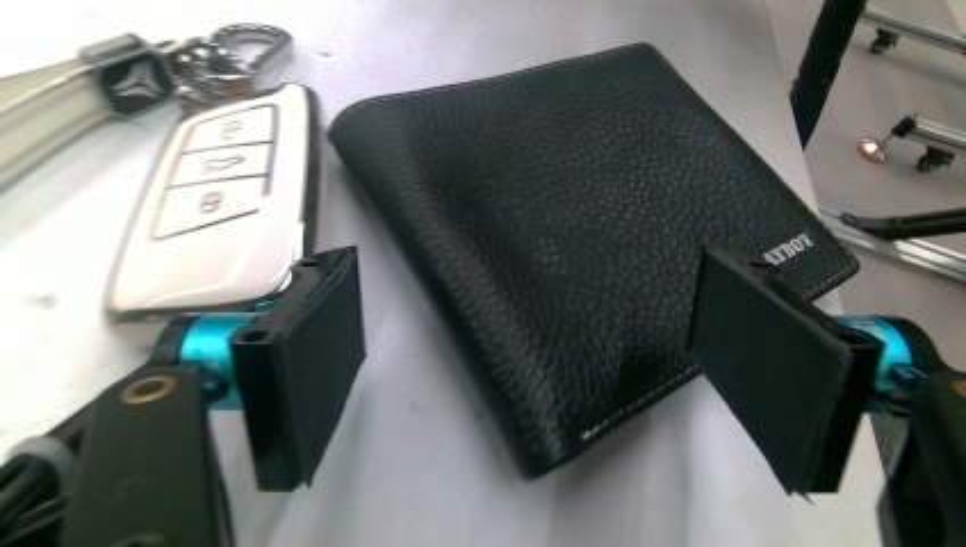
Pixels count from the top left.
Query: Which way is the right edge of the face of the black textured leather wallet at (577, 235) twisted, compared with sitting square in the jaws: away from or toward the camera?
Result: Away from the camera.
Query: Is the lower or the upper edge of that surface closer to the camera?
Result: The lower edge.
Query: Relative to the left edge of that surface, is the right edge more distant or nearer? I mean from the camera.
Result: More distant.
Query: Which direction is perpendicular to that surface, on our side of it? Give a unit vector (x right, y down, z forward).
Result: (0.17, -0.50, -0.85)
